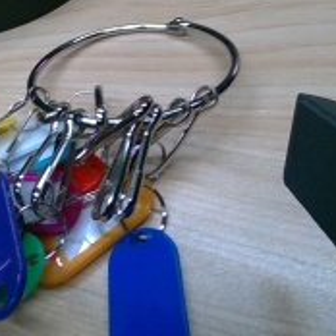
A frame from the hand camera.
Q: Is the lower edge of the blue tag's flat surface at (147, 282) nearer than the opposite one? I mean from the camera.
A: yes
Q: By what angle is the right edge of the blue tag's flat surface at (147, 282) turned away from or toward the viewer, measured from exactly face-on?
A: 12 degrees toward
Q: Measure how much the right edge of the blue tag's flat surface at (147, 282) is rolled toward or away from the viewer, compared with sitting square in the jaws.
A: 16 degrees toward
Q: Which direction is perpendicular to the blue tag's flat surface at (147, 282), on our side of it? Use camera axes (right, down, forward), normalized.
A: (-0.16, -0.57, -0.80)
